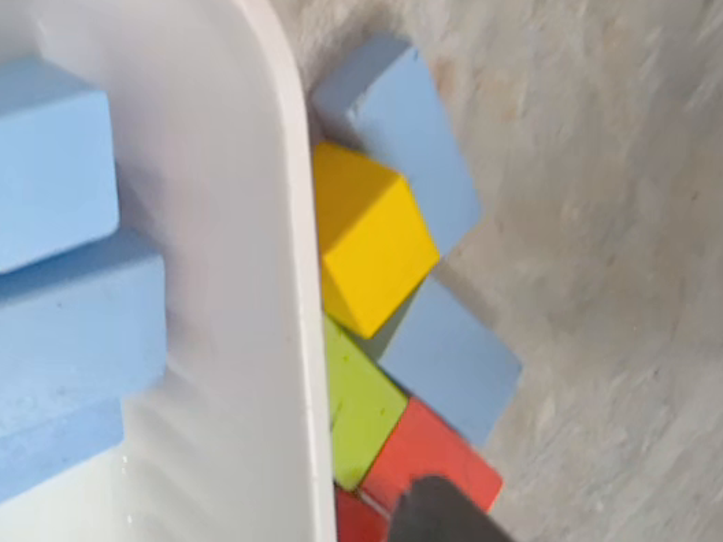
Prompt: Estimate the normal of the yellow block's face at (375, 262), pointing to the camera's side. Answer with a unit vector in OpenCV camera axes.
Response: x=0.70, y=0.51, z=-0.50

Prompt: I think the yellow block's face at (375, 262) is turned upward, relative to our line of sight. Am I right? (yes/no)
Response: no

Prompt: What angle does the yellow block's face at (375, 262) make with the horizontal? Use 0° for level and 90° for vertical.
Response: 11 deg

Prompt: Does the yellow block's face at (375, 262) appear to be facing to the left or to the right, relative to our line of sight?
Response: to the right

